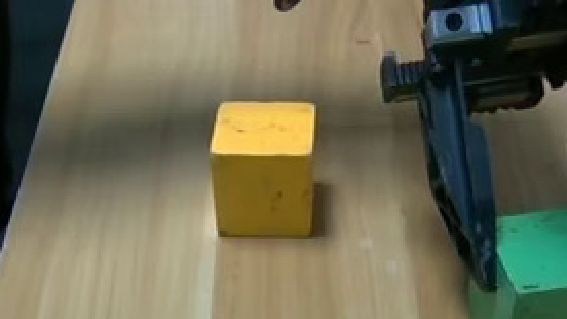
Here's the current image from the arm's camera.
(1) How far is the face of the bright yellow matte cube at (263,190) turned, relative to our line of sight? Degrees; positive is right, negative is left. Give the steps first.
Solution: Normal (right, down, forward): [-0.05, 0.53, -0.85]
Result: -5
